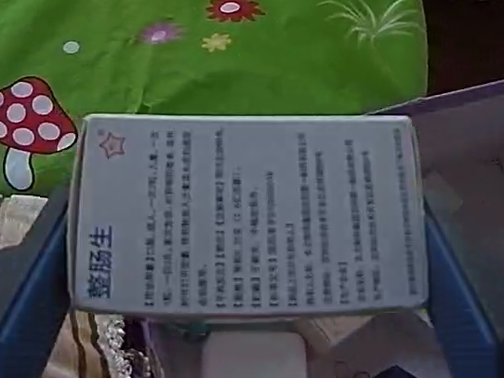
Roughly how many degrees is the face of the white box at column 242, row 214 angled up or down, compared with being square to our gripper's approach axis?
Up by 45 degrees.

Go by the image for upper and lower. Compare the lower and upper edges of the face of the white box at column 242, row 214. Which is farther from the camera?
The upper edge.

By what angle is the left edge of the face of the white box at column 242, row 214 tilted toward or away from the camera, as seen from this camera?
Toward the camera by 1 degree.

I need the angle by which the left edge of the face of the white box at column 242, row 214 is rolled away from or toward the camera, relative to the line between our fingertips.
Toward the camera by 2 degrees.

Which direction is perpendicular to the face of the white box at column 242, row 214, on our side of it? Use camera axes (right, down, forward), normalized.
[0.04, -0.26, -0.96]

